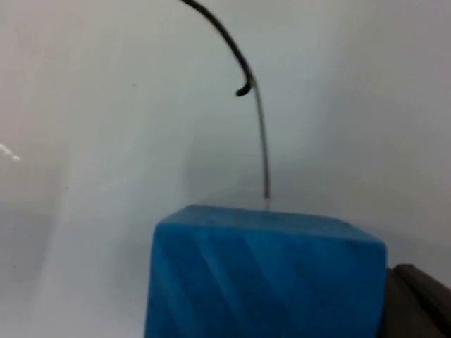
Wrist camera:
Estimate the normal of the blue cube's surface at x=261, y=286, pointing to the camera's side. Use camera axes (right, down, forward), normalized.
[-0.05, -0.08, -1.00]
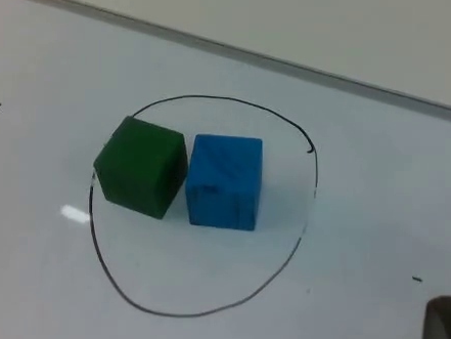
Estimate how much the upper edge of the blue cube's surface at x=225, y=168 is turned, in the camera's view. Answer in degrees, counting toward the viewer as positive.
-36
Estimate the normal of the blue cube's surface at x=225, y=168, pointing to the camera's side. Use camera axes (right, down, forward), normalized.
[0.01, -0.59, -0.81]
